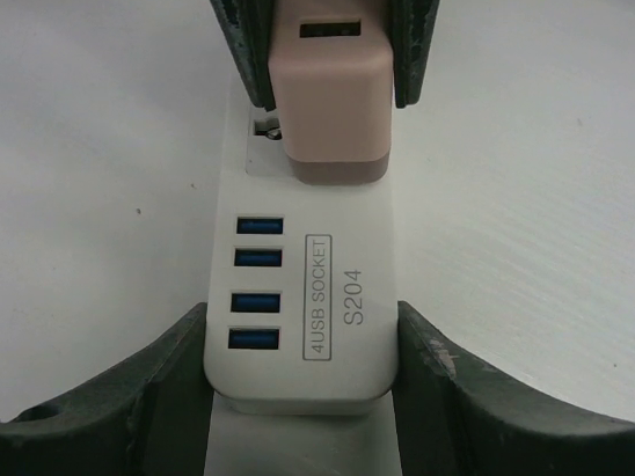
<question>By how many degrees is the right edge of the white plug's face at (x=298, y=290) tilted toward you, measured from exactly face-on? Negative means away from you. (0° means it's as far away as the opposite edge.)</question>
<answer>3</answer>
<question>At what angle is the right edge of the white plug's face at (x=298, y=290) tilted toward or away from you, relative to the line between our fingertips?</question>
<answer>toward by 2°</answer>
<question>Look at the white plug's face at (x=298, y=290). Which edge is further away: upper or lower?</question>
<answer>upper</answer>
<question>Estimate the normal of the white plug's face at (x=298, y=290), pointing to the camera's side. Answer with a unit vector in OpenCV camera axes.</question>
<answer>(-0.02, -0.40, -0.92)</answer>
